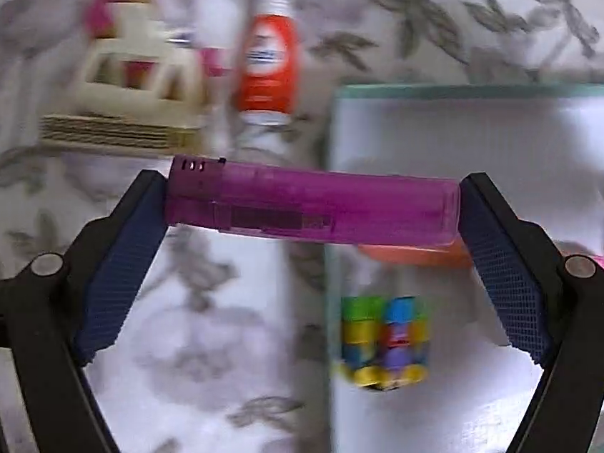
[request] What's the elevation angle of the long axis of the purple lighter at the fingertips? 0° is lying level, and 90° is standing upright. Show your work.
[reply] Ends: left <167, 186>; right <458, 217>
Axis, right to left (right, down, forward): x=-0.99, y=-0.11, z=-0.09
Up: x=0.11, y=-0.03, z=-0.99
Result: 1°
